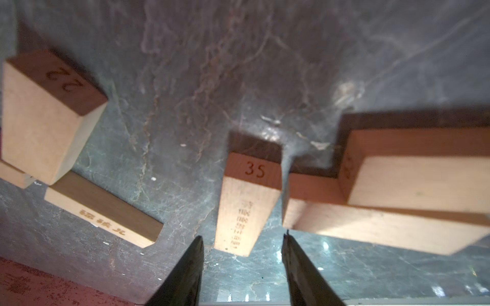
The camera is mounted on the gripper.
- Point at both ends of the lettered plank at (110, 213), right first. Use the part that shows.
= (156, 239) and (54, 182)
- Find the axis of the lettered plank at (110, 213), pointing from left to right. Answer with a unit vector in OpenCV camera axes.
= x=0.67, y=0.62, z=0.39
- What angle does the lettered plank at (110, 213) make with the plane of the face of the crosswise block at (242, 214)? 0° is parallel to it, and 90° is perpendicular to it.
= 1°
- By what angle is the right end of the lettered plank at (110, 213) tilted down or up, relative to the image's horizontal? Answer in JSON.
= {"direction": "down", "degrees": 29}
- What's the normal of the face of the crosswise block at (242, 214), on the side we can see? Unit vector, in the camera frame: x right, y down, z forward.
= x=-0.15, y=0.66, z=-0.74
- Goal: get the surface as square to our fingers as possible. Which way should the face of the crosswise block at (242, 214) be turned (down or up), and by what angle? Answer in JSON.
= {"turn": "up", "degrees": 14}
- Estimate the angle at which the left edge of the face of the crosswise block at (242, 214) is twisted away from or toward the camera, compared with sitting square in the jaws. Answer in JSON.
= {"direction": "away", "degrees": 9}
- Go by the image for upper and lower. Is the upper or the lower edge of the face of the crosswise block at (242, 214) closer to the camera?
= upper
